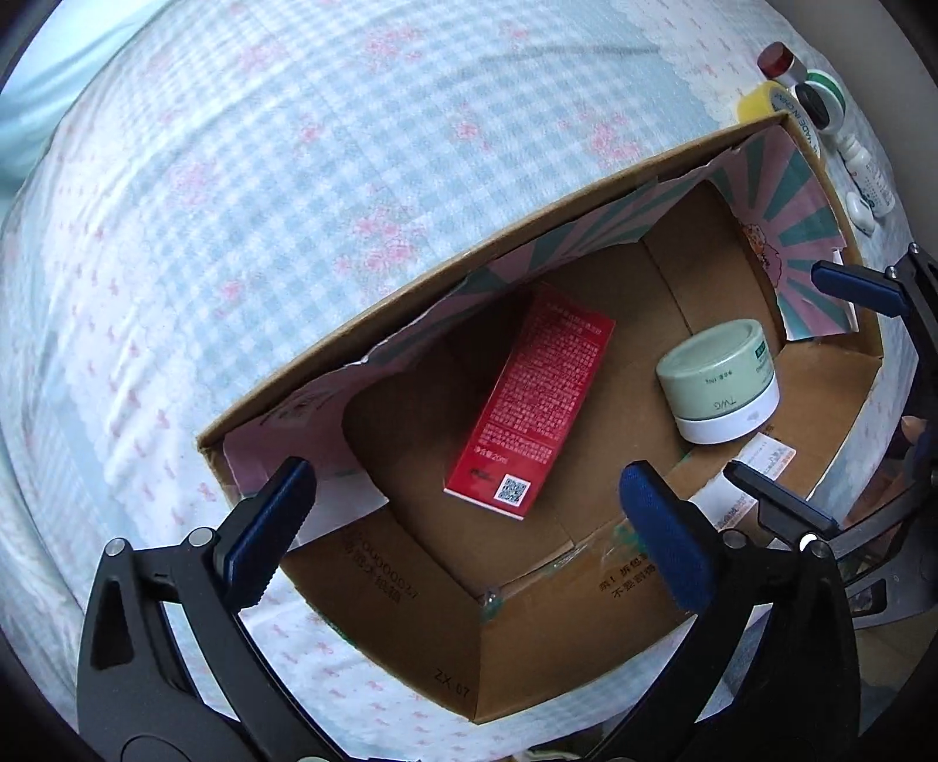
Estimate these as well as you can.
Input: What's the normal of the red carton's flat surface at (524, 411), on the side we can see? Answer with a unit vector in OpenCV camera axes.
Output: (0.09, 0.06, -0.99)
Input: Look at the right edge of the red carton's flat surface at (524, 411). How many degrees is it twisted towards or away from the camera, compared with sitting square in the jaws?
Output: away by 4°
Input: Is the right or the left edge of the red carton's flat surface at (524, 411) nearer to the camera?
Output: left
